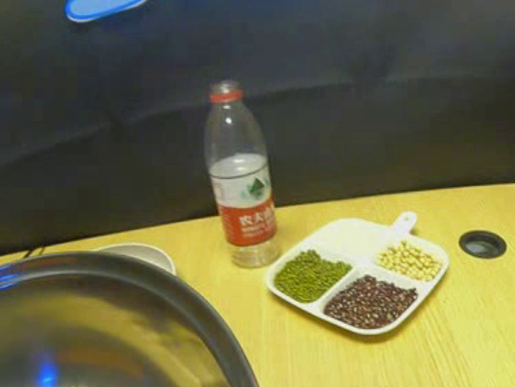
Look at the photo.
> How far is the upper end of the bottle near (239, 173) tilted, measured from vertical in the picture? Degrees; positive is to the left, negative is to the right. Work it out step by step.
Ends: upper (226, 80); lower (256, 267)
Result: 9
